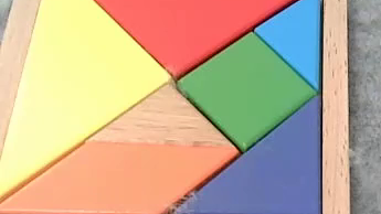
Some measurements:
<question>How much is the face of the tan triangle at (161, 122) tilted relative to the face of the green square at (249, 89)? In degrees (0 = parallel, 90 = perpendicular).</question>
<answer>1°</answer>
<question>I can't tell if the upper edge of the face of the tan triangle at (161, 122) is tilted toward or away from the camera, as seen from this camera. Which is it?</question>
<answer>away</answer>
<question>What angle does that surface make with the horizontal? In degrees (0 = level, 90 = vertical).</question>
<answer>1°</answer>
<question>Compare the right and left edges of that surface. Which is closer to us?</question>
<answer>right</answer>
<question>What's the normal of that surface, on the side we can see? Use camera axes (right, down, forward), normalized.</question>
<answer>x=-0.16, y=-0.52, z=-0.84</answer>
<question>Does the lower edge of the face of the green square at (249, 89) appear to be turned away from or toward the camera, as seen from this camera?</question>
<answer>toward</answer>
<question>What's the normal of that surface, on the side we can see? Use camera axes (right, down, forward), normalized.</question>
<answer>x=-0.18, y=-0.51, z=-0.84</answer>
